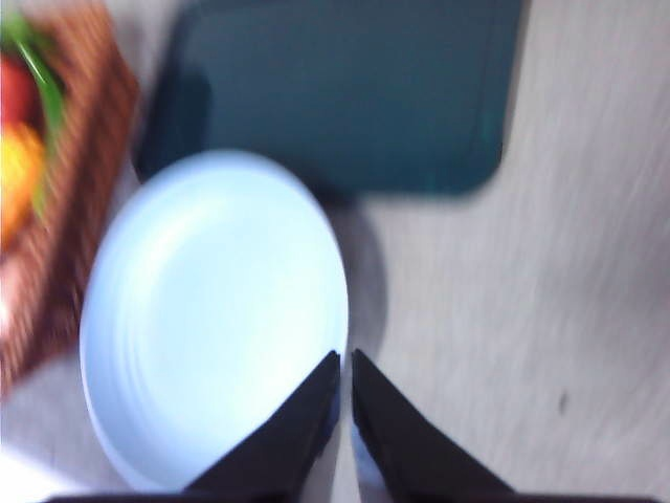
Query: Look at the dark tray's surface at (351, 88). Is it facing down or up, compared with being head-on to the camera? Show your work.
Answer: Normal (right, down, forward): (-0.48, -0.21, -0.85)
Result: up
